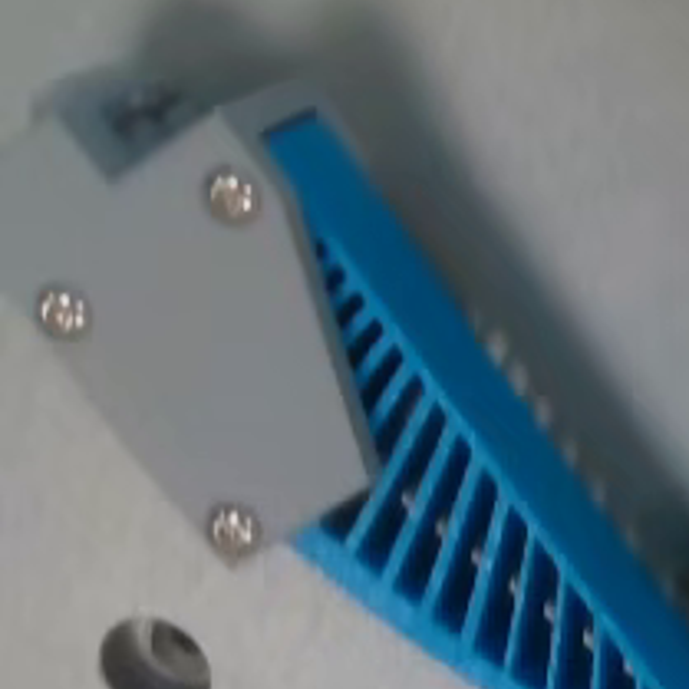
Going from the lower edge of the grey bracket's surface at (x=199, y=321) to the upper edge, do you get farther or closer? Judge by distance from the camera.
closer
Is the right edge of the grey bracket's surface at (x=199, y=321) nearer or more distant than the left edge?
nearer
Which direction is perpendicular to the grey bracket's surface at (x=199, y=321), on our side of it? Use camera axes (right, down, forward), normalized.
x=-0.28, y=0.23, z=-0.93
